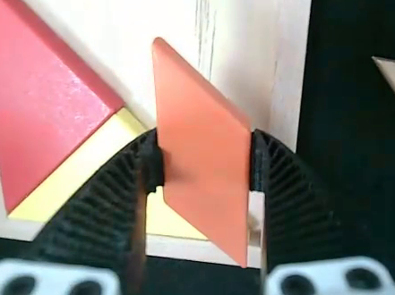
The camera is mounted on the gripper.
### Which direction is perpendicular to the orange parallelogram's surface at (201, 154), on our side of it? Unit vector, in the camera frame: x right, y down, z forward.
x=-0.32, y=0.49, z=-0.81

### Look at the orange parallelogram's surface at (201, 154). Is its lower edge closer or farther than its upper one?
farther

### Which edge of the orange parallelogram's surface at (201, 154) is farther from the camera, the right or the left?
left

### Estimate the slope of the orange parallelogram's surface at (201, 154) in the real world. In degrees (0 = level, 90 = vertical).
11°

